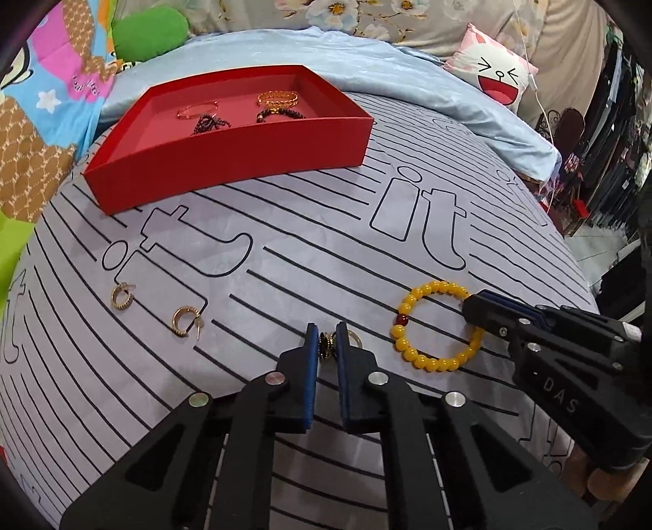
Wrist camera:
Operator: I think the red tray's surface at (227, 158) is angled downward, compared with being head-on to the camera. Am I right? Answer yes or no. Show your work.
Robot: Normal (right, down, forward): x=0.32, y=0.83, z=-0.46
Result: yes
